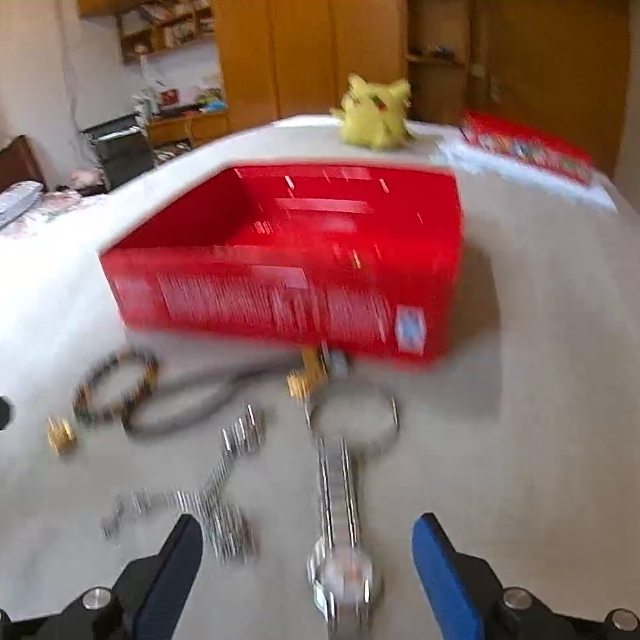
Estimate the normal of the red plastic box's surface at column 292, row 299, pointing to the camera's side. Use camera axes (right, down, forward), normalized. x=-0.28, y=0.54, z=-0.79
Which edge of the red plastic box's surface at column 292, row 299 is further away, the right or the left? Left
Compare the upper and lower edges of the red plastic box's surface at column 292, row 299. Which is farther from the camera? Lower
